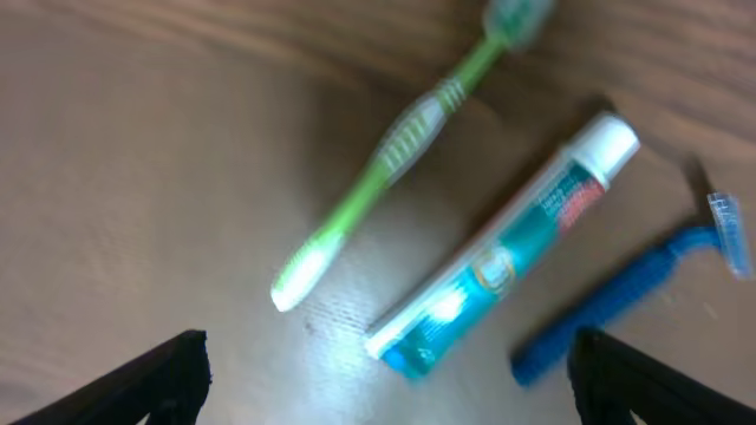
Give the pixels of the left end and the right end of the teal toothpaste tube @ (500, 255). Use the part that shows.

(383, 370) and (630, 124)

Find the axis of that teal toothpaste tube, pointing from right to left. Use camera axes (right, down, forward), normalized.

[-0.65, 0.73, 0.21]

